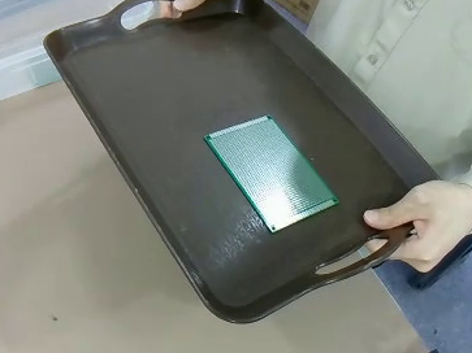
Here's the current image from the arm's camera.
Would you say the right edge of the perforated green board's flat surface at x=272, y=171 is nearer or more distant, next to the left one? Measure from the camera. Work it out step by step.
Normal (right, down, forward): (0.18, -0.59, -0.78)
Result: More distant.
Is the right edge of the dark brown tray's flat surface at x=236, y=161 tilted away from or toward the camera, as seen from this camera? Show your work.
Normal (right, down, forward): (0.18, -0.59, -0.78)
Result: Away from the camera.
